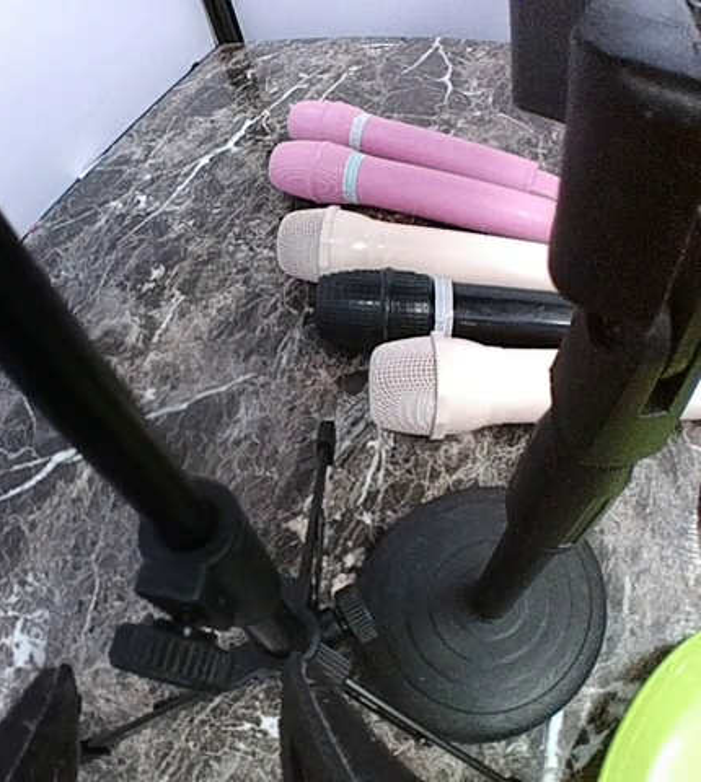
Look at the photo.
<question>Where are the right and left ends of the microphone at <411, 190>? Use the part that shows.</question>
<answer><551, 228> and <269, 163></answer>
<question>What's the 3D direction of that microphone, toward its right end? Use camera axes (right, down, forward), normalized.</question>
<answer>x=0.92, y=0.32, z=-0.21</answer>
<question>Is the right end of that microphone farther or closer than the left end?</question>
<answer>closer</answer>
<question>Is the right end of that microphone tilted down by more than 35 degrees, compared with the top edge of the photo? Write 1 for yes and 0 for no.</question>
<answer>0</answer>
